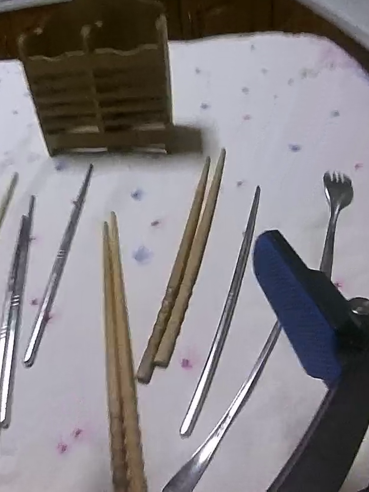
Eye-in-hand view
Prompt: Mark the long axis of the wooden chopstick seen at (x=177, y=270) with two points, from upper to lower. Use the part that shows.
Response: (x=209, y=156) and (x=139, y=381)

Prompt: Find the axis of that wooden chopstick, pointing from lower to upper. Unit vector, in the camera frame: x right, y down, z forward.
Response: x=0.20, y=-0.73, z=0.65

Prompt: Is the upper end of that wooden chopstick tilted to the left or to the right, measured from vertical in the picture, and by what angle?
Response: Right by 17 degrees.

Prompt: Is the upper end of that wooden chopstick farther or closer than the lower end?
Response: Farther.

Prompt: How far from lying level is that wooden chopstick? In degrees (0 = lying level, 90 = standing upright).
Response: 1 degree.

